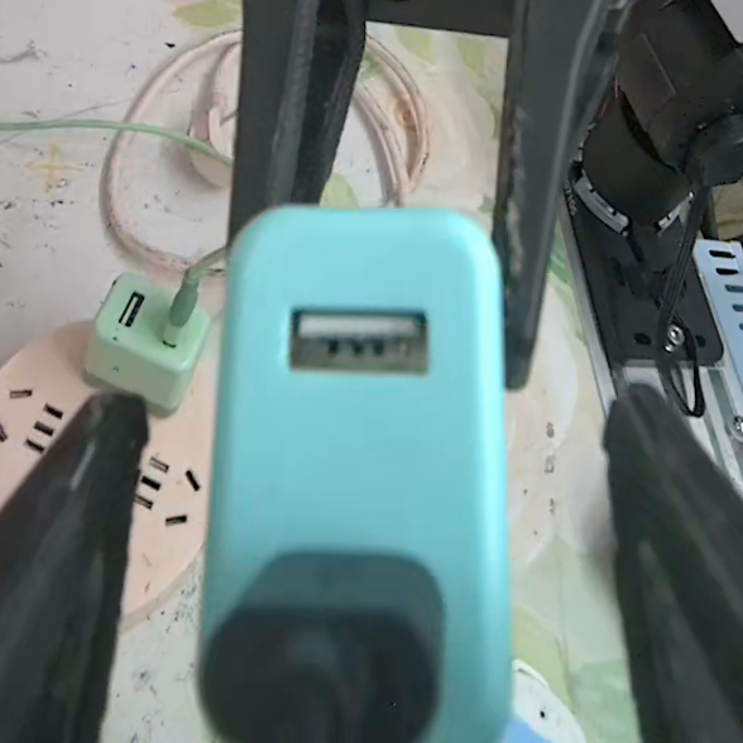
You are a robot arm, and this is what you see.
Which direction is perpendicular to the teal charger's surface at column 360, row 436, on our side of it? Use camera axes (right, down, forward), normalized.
x=0.02, y=-0.01, z=-1.00
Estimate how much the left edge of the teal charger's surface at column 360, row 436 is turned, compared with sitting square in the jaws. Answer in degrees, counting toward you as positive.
1
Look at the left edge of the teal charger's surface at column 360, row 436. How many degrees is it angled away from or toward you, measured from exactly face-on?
0 degrees
